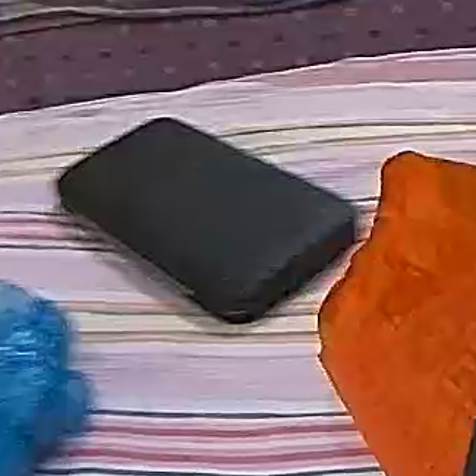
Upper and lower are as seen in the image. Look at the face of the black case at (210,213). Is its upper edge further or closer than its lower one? Further
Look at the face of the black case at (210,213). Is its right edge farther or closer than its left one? Closer
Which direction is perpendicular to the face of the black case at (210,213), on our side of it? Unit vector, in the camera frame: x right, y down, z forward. [-0.20, -0.77, -0.61]
